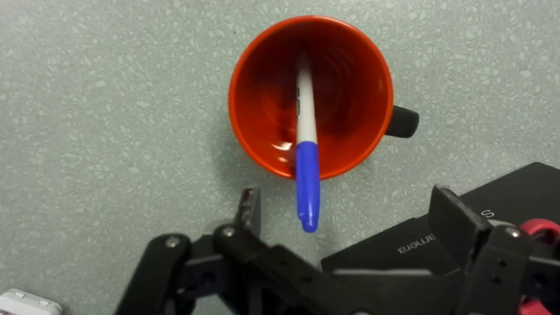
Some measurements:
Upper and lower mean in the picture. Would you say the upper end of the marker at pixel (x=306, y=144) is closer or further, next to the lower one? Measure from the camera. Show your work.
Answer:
Ends: upper (x=304, y=53); lower (x=308, y=232)
Axis, lower to upper (right, down, forward): [0.03, -0.82, 0.57]
Result: further
